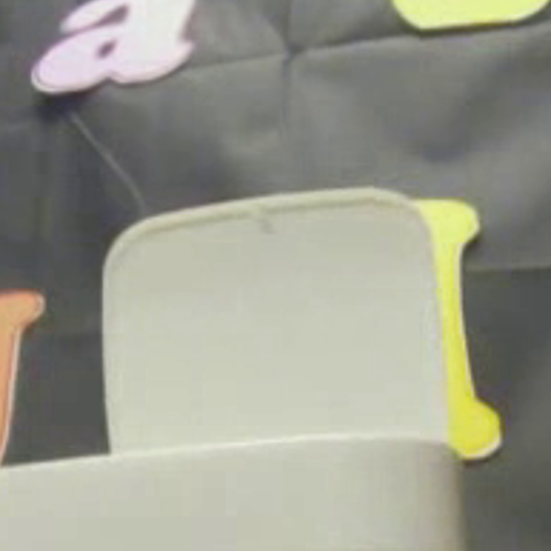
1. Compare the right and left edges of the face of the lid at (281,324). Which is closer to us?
Right.
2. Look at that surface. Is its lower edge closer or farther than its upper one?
Closer.
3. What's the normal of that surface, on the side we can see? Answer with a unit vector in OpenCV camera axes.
x=-0.24, y=-0.32, z=-0.92
